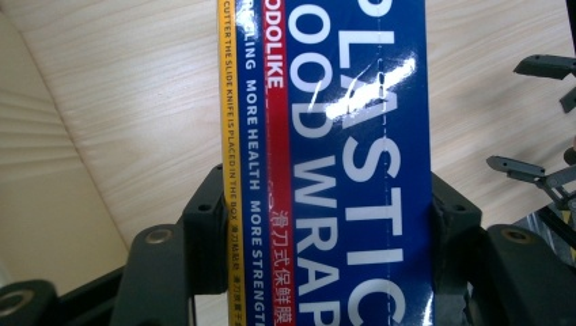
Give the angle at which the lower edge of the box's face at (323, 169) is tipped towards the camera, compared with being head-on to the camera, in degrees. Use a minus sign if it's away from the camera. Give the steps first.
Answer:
Normal (right, down, forward): x=0.05, y=0.00, z=-1.00
Result: -1
